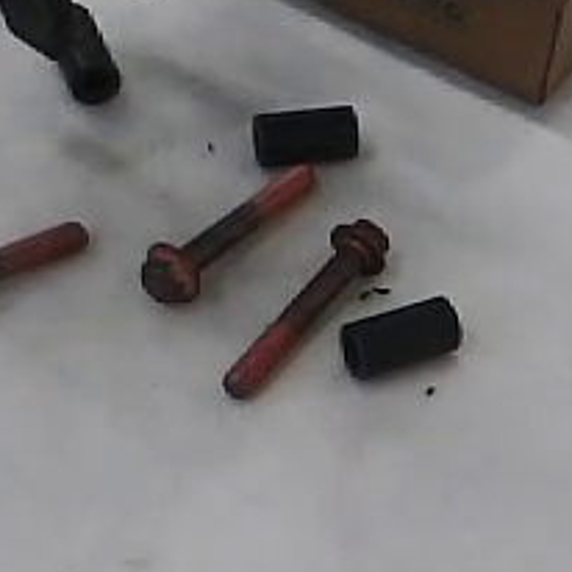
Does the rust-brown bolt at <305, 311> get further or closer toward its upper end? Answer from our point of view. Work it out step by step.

Ends: upper <379, 226>; lower <231, 395>
Axis, lower to upper (right, down, forward): [0.57, -0.64, 0.51]
Result: Further

